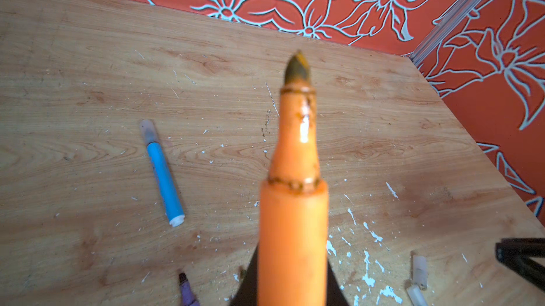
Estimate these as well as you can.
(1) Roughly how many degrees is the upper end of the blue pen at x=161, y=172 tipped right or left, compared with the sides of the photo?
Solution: left by 17°
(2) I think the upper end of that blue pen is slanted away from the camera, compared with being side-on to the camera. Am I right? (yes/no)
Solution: yes
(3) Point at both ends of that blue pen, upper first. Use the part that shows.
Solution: x=145, y=119 and x=178, y=225
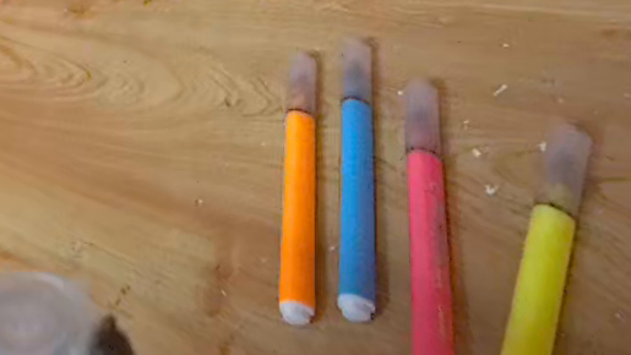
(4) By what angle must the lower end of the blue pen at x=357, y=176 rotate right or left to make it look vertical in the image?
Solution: 0°
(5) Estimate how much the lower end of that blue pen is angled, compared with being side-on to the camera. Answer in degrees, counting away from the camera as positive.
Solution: -31
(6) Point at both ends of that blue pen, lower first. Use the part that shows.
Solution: x=358, y=321 and x=356, y=41
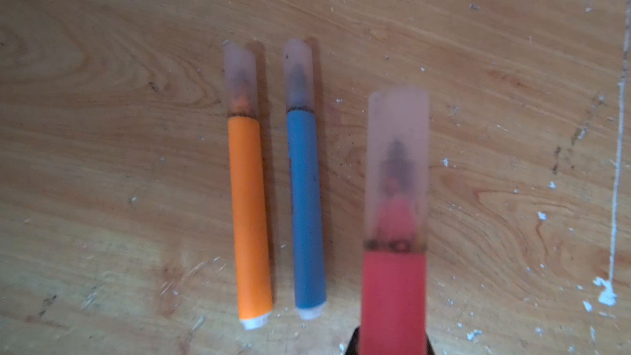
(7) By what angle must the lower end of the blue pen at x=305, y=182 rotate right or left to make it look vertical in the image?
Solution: turn it left by 4°
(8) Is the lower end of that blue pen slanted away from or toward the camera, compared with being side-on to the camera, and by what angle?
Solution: toward the camera by 7°
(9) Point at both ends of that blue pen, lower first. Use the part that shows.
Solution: x=313, y=318 and x=296, y=39
